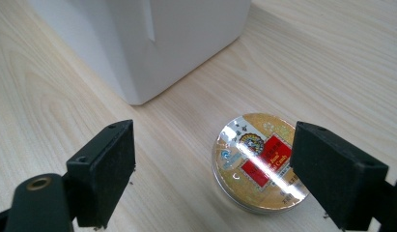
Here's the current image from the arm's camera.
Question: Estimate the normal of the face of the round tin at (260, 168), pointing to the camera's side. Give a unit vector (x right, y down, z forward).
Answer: x=0.07, y=-0.51, z=-0.86

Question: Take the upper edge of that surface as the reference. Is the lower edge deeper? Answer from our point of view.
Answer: No.

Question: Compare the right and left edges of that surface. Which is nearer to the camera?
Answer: Left.

